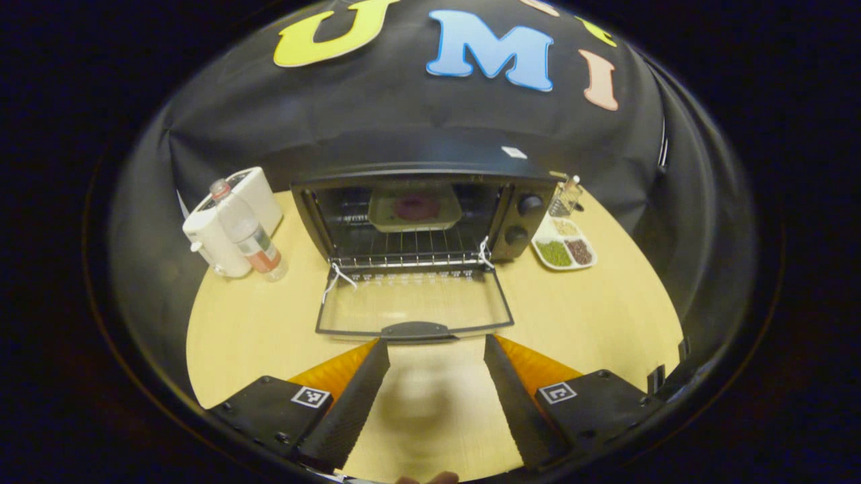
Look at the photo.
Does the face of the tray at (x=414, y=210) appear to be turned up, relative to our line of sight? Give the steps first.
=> Normal (right, down, forward): x=0.00, y=-0.37, z=-0.93
Result: Yes
